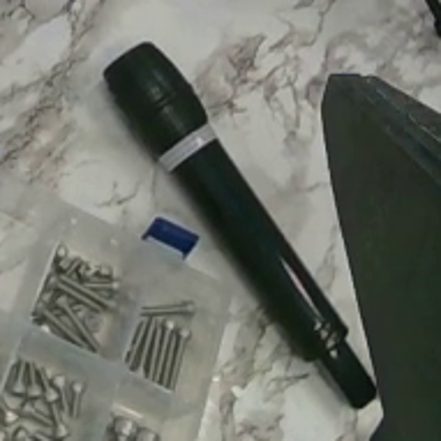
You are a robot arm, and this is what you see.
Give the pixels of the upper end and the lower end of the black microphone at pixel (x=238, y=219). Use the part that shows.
(x=123, y=54) and (x=367, y=403)
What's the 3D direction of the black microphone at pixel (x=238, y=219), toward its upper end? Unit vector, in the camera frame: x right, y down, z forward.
x=-0.57, y=-0.81, z=-0.12
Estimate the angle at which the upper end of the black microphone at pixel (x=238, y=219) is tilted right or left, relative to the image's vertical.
left by 35°
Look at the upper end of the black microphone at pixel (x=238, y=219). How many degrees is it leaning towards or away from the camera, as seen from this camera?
towards by 8°
